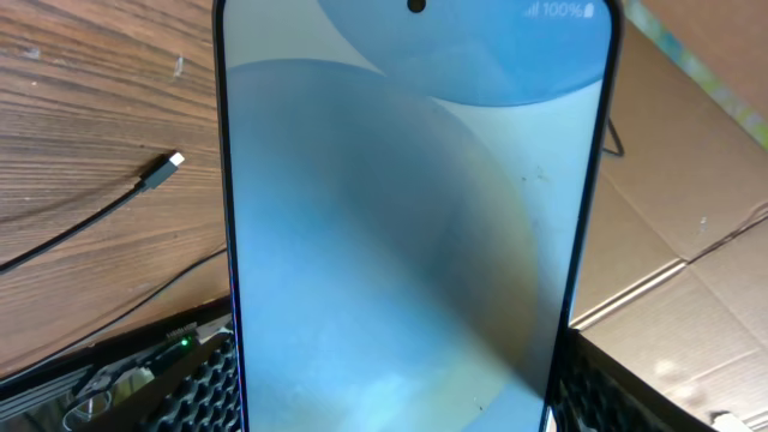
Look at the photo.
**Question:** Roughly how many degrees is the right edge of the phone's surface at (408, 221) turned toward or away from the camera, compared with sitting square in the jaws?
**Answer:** 2° toward

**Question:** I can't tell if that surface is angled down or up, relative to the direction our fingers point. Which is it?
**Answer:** up

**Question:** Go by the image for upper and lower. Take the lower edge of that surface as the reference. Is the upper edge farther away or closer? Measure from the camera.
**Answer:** closer

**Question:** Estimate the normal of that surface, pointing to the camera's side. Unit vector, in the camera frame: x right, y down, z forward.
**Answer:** (-0.04, 0.29, -0.96)

